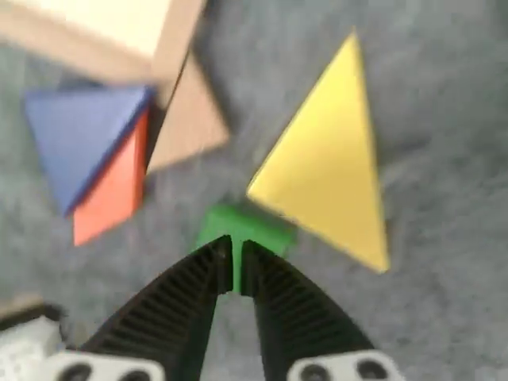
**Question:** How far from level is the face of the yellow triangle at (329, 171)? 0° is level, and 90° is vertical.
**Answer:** 1 degree

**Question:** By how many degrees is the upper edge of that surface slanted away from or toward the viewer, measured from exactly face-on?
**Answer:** Toward the viewer by 22 degrees

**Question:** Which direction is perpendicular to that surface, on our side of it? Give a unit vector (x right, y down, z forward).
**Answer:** (0.00, 0.42, -0.91)

